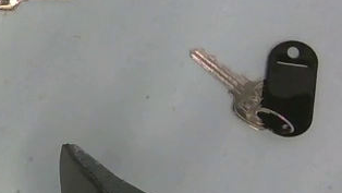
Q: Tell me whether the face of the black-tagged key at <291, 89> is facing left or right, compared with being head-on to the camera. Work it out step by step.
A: Normal (right, down, forward): x=0.08, y=-0.20, z=-0.98
Result: right
